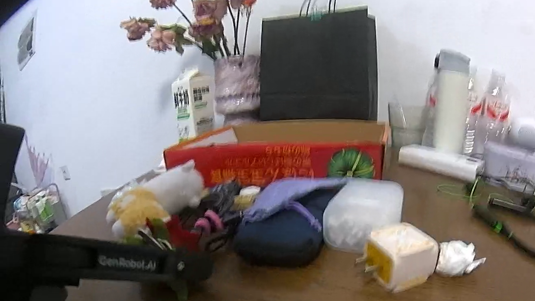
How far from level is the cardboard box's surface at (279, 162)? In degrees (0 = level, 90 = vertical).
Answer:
89 deg
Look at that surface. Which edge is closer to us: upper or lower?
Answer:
The upper edge
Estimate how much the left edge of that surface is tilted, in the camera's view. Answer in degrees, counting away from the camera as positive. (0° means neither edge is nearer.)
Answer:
22
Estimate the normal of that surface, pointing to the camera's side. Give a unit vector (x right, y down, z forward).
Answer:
x=-0.40, y=0.25, z=-0.88
